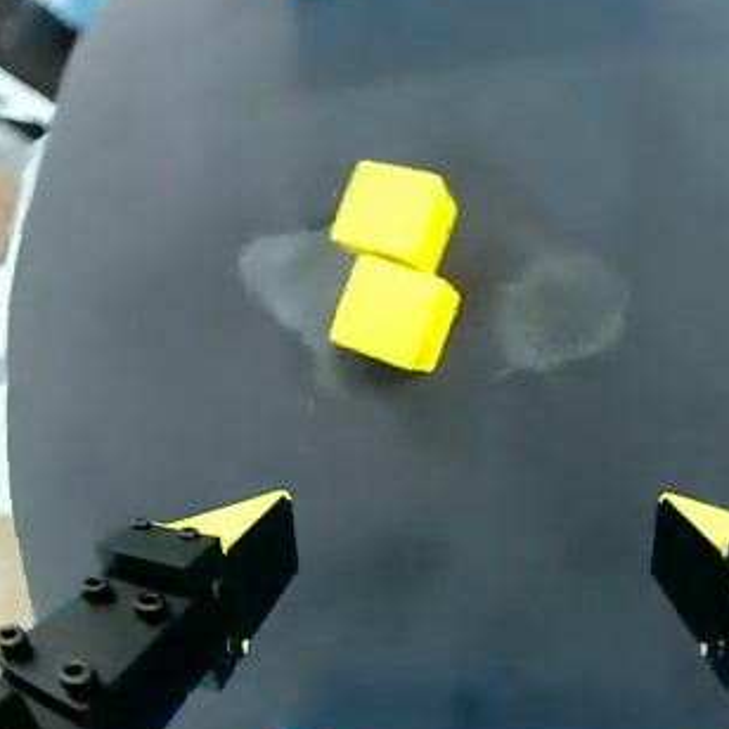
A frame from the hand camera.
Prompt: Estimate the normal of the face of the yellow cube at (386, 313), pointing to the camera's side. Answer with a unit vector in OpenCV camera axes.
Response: (-0.33, -0.06, -0.94)

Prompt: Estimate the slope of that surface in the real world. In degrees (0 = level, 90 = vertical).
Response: 2°

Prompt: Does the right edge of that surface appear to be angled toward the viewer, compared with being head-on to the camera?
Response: yes

